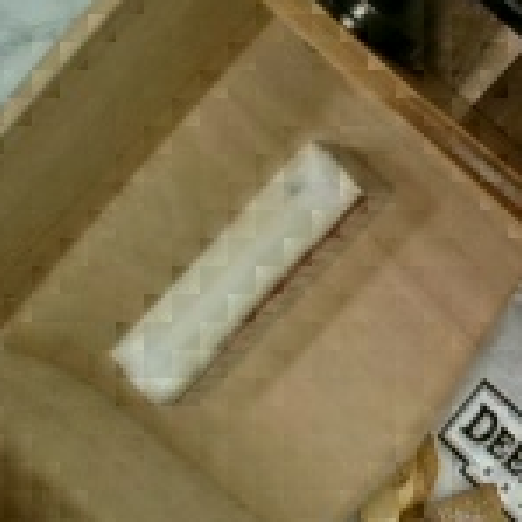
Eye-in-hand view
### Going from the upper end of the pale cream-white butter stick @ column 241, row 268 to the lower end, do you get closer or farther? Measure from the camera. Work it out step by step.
Ends: lower column 135, row 388; upper column 339, row 158
Axis, upper to lower (right, down, forward): [-0.59, 0.74, 0.33]
Result: Farther

